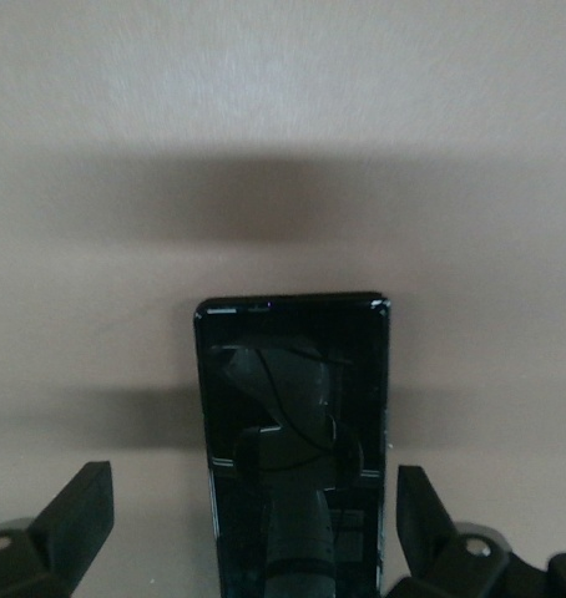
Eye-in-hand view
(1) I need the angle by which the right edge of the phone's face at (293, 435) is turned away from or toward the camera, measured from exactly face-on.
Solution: 2° away from the camera.
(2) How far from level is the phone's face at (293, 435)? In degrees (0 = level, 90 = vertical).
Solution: 2°.
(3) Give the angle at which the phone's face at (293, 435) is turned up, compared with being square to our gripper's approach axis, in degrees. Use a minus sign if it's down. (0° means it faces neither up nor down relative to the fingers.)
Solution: -9
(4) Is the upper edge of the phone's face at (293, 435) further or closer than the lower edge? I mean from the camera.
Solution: Closer.
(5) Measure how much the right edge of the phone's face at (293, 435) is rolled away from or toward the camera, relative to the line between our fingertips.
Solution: 1° away from the camera.
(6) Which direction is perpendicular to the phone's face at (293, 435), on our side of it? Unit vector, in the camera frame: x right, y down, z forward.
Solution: x=0.01, y=0.27, z=-0.96
